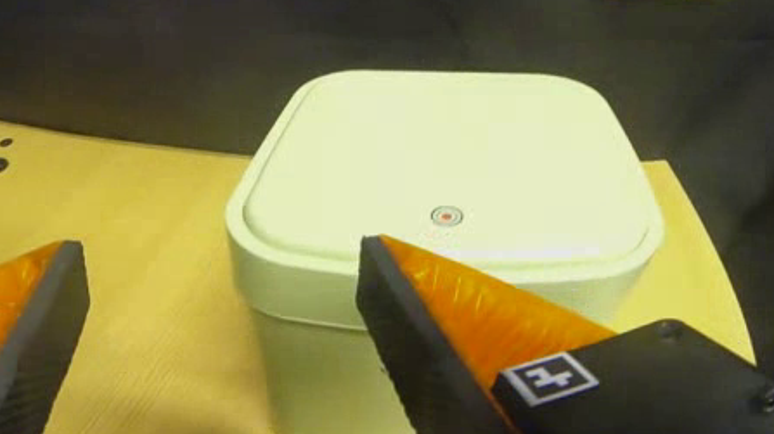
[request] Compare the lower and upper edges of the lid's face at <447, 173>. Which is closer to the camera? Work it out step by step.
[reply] Normal (right, down, forward): [0.03, -0.73, -0.68]
Result: The lower edge
